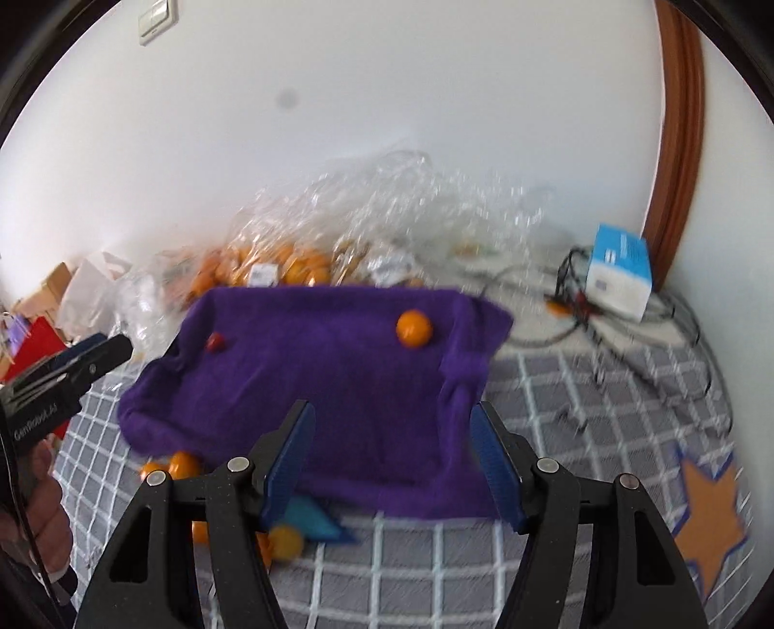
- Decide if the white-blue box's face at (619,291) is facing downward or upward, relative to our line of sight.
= down
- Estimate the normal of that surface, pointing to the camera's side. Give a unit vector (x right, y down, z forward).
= [-0.62, 0.53, -0.57]
